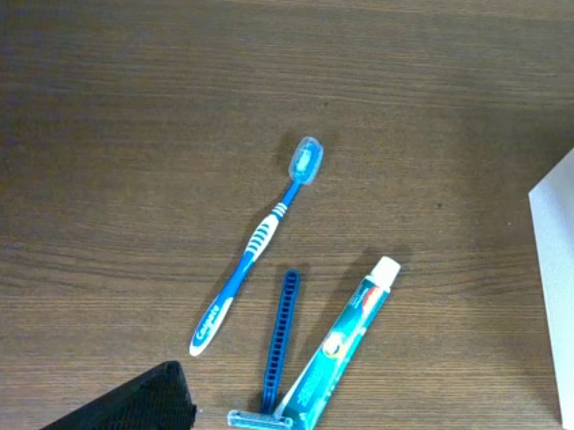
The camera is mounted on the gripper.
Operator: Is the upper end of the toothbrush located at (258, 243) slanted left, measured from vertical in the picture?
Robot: No
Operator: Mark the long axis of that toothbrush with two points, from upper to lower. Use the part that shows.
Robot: (320, 142) and (190, 354)
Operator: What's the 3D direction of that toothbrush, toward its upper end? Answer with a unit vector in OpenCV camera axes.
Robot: [0.50, -0.84, 0.19]
